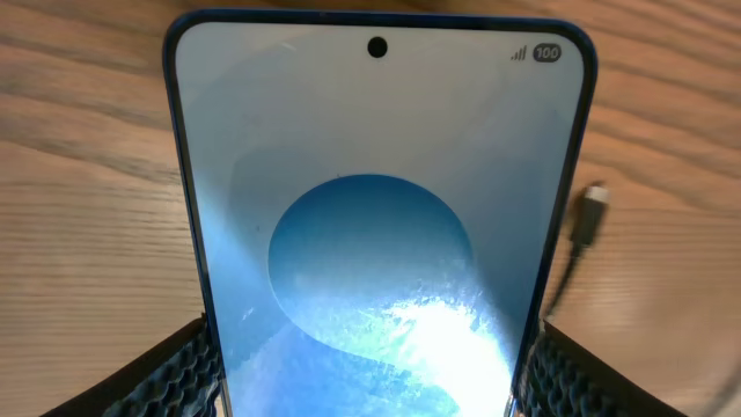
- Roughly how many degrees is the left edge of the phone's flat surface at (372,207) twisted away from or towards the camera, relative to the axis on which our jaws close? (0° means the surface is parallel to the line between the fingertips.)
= 0 deg
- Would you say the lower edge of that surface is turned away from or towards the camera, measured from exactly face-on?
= Away
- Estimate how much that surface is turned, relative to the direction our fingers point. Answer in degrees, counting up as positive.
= 5
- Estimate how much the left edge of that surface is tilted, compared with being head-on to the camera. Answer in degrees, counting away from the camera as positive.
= 1
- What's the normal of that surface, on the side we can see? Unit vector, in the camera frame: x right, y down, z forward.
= [-0.02, 0.36, -0.93]
